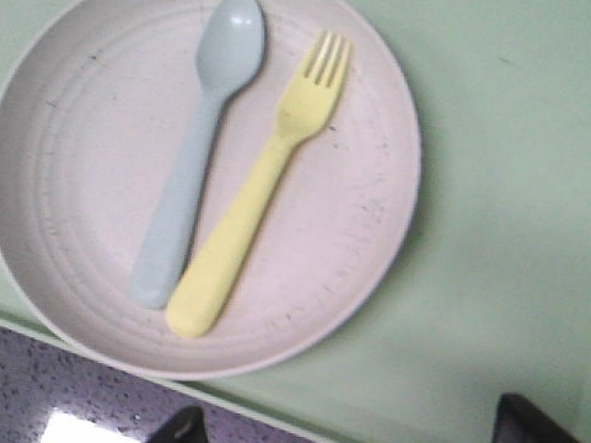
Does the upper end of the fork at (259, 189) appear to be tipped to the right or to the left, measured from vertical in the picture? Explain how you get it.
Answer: Ends: upper (343, 37); lower (178, 334)
Result: to the right
